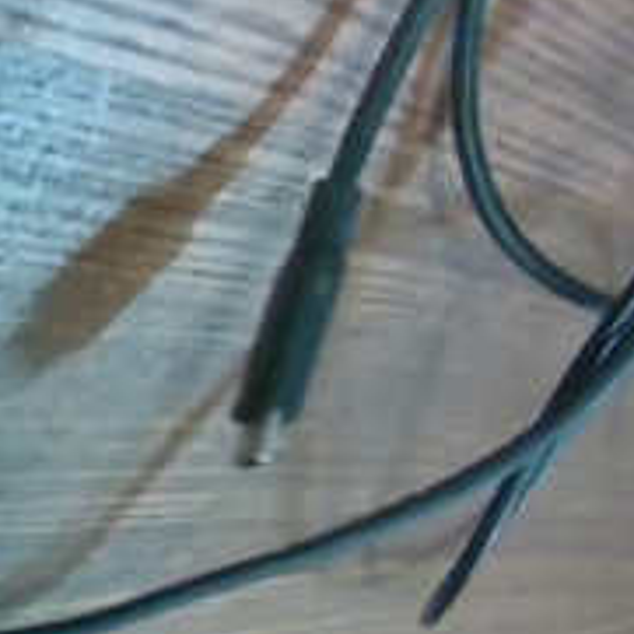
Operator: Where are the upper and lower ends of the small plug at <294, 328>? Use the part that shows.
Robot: <344, 182> and <247, 466>
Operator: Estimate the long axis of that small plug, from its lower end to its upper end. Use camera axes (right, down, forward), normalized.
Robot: (0.26, -0.88, -0.39)
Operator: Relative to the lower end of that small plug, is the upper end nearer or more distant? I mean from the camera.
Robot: nearer
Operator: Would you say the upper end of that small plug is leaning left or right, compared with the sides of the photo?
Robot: right
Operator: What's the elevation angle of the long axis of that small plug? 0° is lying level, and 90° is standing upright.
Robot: 2°
